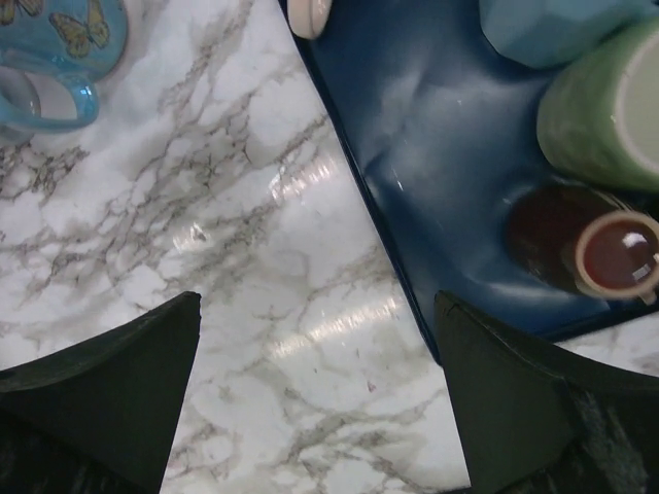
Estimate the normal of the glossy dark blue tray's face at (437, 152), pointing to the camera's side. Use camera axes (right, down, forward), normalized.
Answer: x=-0.18, y=0.20, z=-0.96
